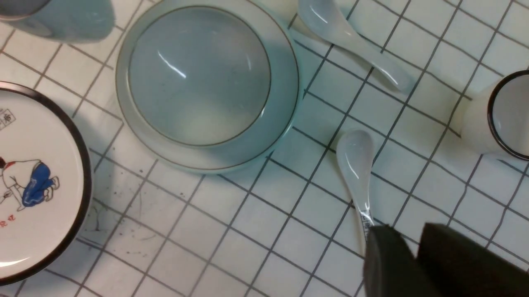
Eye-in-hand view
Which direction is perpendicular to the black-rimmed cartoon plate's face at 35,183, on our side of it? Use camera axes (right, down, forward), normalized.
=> x=0.02, y=-0.08, z=-1.00
